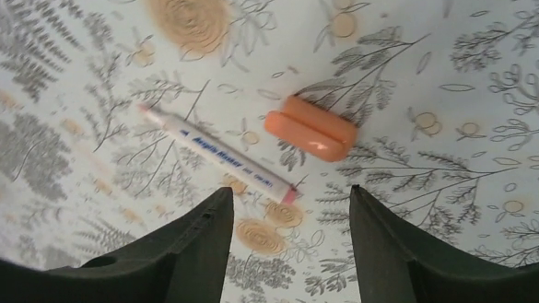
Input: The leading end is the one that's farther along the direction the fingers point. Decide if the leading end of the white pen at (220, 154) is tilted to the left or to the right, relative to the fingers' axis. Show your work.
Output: Ends: left (140, 104); right (294, 199)
Axis, right to left (right, down, forward): x=-0.85, y=-0.53, z=-0.02
Fingers: x=0.05, y=-0.77, z=0.64
Result: Left
